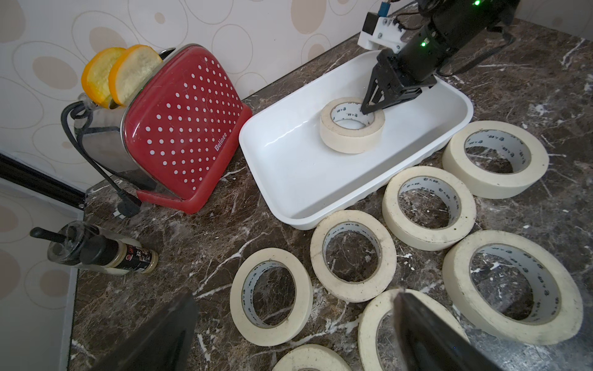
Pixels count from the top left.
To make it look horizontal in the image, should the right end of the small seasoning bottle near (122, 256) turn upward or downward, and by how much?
Turn it up by 13°
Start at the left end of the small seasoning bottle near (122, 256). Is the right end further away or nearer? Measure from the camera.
Further away
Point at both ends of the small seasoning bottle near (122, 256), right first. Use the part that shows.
(156, 264) and (82, 247)
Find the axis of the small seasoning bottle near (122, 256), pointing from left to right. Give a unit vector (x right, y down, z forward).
x=0.27, y=0.47, z=0.84
